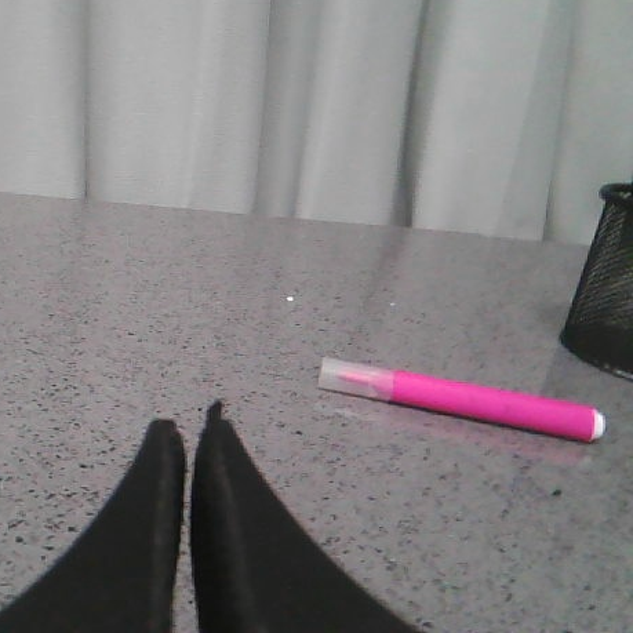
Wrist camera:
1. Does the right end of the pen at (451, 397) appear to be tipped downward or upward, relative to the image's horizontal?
Down
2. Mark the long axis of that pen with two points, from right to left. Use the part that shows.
(604, 428) and (320, 371)
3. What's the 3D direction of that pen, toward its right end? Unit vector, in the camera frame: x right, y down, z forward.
[0.98, 0.18, 0.00]
